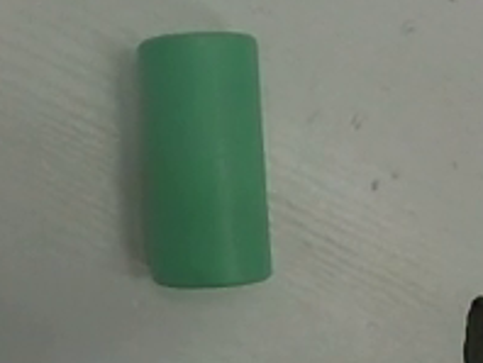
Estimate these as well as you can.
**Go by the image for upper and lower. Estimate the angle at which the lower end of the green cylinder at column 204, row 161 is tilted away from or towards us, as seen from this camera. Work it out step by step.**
Ends: lower column 216, row 287; upper column 191, row 33
Axis, upper to lower (right, down, forward): (0.10, 1.00, 0.02)
Result: 0°

